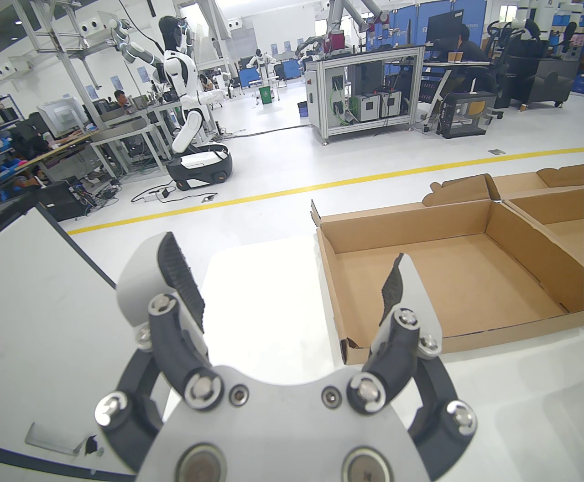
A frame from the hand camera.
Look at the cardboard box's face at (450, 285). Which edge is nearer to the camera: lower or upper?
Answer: Lower
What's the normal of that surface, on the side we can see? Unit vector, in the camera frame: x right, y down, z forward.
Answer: [-0.17, -0.78, -0.61]
